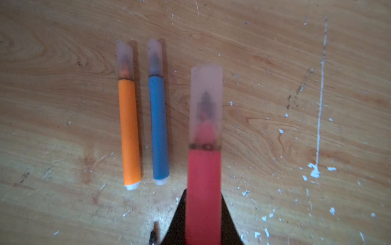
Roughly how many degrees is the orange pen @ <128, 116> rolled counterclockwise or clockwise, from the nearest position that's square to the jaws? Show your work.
Ends: upper <124, 41>; lower <132, 189>
Axis, lower to upper (right, down, forward): (-0.09, -0.99, 0.04)
Fingers: (0.01, -0.48, 0.88)
Result: counterclockwise by 6 deg
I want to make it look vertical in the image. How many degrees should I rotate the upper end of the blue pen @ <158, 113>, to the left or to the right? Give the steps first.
Ends: upper <153, 39>; lower <162, 184>
Result: turn it to the right by 4 deg
